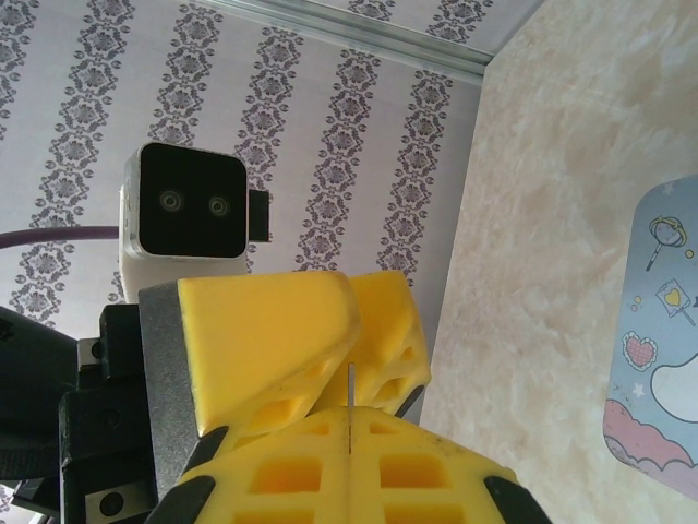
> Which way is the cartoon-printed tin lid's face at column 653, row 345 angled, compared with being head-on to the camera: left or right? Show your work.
Normal (right, down, forward): (-0.97, -0.21, -0.13)
Result: Left.
